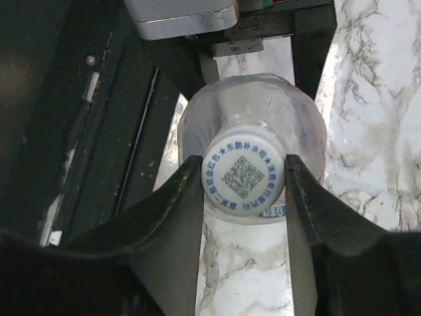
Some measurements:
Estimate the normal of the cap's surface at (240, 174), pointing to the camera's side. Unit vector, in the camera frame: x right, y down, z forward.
[-0.11, 0.25, -0.96]

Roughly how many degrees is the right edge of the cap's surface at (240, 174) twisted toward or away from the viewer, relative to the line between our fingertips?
1° away from the viewer

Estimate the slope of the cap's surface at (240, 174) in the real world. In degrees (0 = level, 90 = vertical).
21°

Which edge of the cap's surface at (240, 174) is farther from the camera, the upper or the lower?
the lower edge

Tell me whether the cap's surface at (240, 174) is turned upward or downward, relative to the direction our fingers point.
upward

